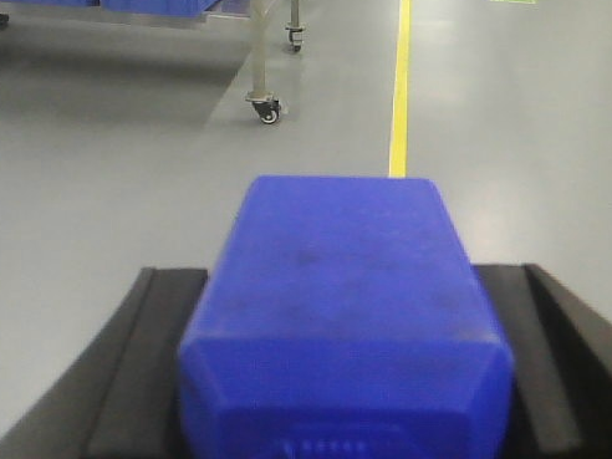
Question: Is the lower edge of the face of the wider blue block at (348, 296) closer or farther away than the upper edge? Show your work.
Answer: Normal (right, down, forward): [0.00, -0.86, -0.50]
Result: Closer

